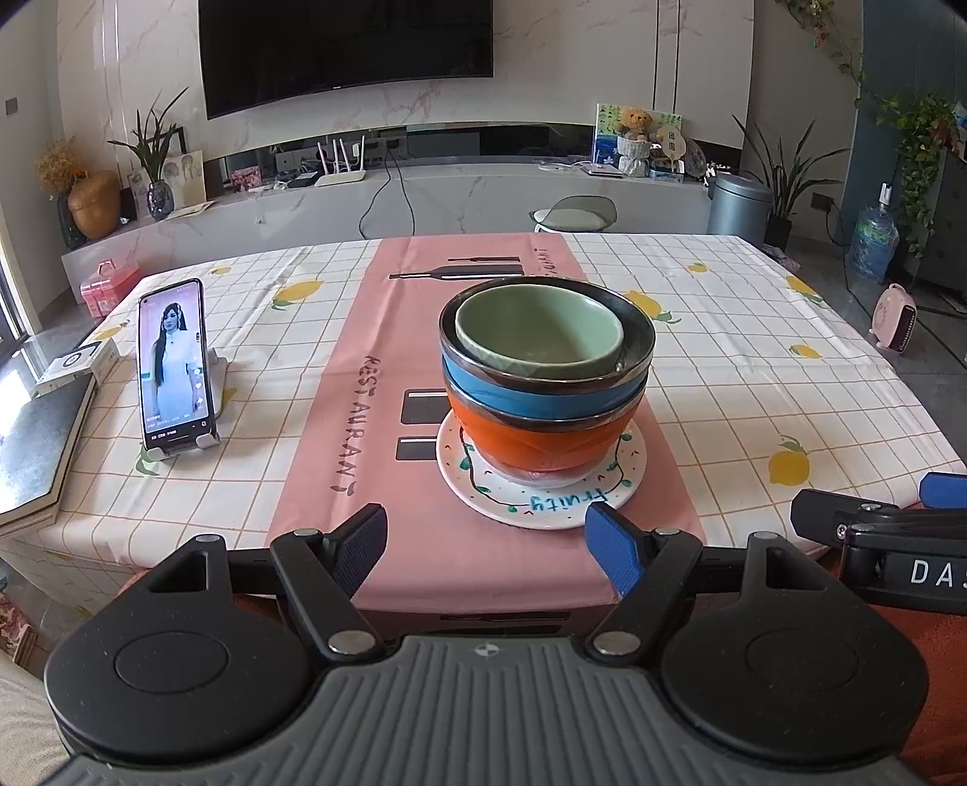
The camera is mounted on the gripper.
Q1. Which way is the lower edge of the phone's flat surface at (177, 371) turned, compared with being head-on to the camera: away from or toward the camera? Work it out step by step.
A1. Normal (right, down, forward): (0.24, -0.28, -0.93)
Result: toward the camera

